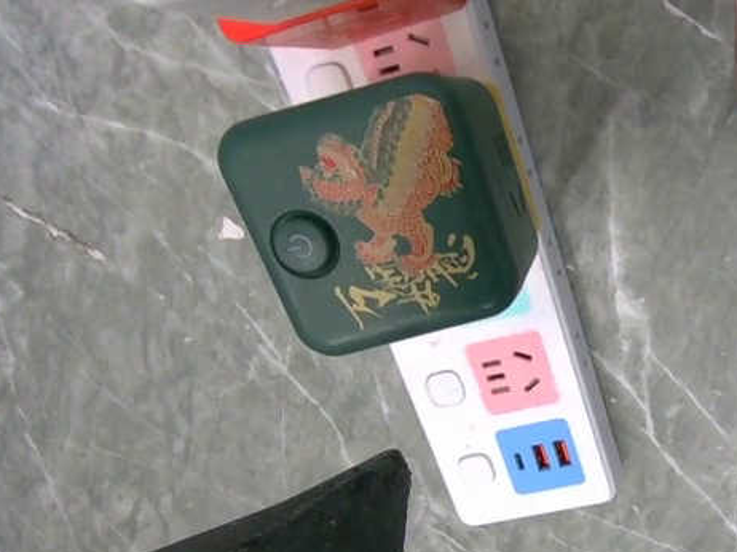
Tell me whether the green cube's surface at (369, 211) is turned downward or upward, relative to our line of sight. downward
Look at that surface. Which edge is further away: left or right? the left edge
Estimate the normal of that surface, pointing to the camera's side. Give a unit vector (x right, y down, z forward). x=-0.30, y=0.25, z=-0.92
